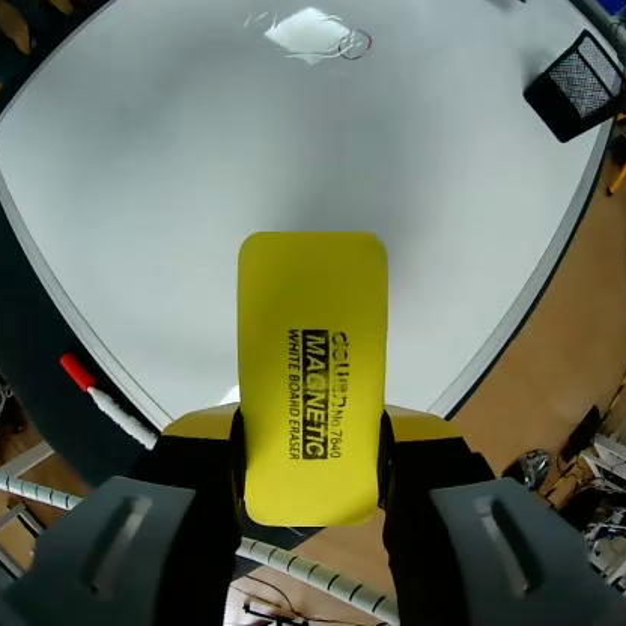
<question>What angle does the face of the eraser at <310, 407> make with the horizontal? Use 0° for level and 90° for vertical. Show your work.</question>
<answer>Normal (right, down, forward): x=0.07, y=-0.05, z=-1.00
Up: x=0.04, y=0.09, z=-0.99
Result: 8 deg</answer>
